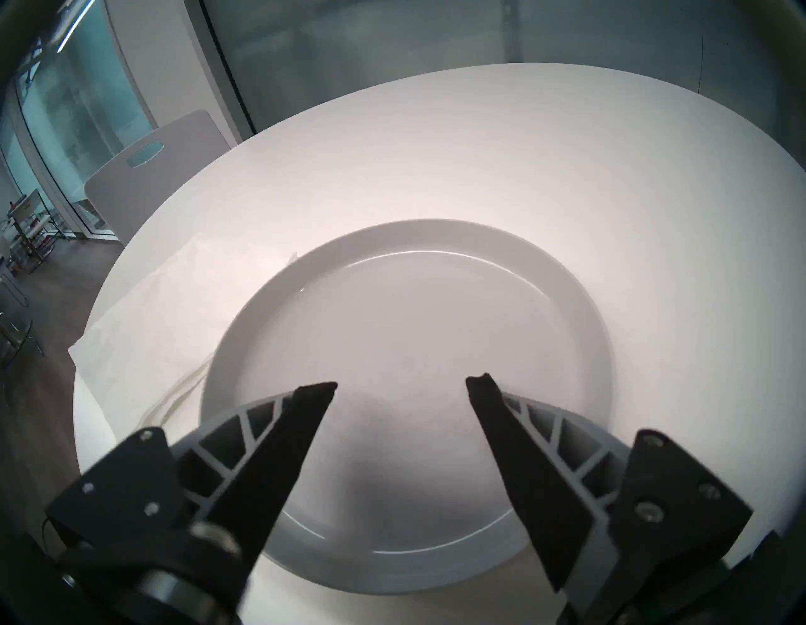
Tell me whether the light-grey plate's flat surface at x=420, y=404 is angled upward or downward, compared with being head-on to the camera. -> up
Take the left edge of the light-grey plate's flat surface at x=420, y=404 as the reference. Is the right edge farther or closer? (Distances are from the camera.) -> closer
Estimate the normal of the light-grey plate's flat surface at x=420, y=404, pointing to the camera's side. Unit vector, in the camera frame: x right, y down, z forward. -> [-0.20, -0.64, -0.74]
